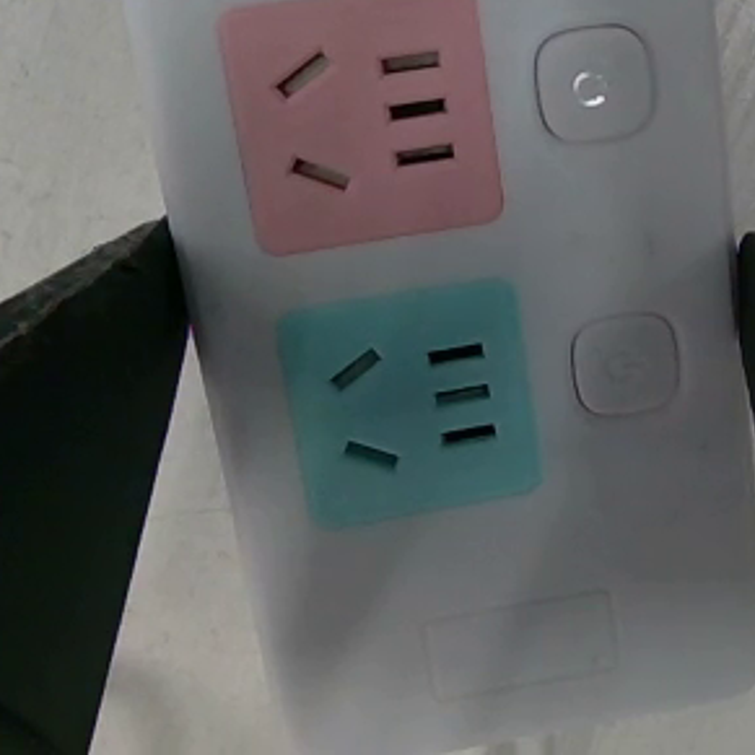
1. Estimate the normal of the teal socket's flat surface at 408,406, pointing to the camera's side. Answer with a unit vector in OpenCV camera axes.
[-0.03, 0.41, -0.91]
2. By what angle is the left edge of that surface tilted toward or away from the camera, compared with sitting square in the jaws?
5 degrees toward the camera
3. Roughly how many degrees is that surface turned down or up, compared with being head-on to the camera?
26 degrees down
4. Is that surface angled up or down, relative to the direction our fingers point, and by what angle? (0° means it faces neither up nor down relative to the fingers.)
39 degrees up
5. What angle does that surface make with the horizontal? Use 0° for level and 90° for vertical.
7 degrees
